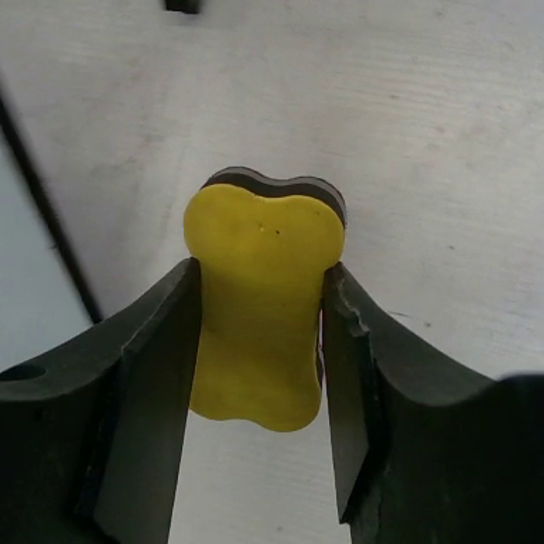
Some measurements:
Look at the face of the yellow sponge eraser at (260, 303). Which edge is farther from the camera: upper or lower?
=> the lower edge
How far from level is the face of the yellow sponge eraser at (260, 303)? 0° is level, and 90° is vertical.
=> 16 degrees
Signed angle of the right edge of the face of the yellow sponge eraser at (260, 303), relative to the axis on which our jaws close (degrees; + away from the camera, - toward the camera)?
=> -6
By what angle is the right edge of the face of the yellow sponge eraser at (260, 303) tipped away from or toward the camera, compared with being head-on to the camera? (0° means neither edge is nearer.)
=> toward the camera by 10 degrees
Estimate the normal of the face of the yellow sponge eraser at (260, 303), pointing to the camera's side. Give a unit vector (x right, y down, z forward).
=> (-0.14, 0.42, -0.89)
